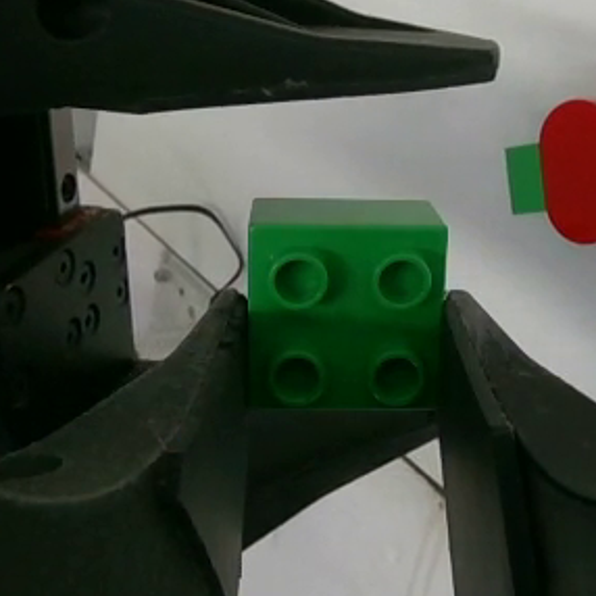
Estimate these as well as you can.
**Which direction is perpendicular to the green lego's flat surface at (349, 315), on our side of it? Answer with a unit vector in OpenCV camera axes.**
[0.00, 0.18, -0.98]

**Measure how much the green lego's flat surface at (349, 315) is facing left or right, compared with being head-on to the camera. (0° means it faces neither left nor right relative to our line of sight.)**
right by 3°

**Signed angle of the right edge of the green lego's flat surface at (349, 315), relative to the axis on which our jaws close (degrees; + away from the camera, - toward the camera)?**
4

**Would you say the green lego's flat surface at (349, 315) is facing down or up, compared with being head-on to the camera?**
down

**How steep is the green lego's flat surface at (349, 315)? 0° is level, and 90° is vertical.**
52°

